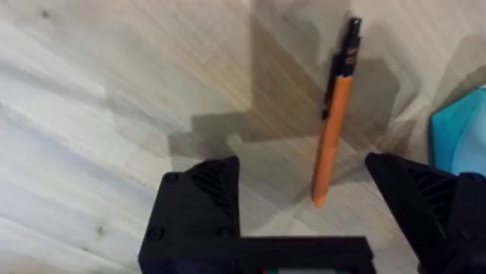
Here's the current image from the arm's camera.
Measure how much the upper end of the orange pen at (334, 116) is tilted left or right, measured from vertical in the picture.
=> 11° right
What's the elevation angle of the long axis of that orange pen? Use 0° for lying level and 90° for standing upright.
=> 0°
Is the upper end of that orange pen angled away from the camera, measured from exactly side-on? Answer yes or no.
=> No
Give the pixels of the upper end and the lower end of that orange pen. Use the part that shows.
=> (352, 17) and (317, 207)
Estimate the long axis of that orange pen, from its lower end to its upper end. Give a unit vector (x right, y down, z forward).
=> (0.00, -0.86, -0.51)
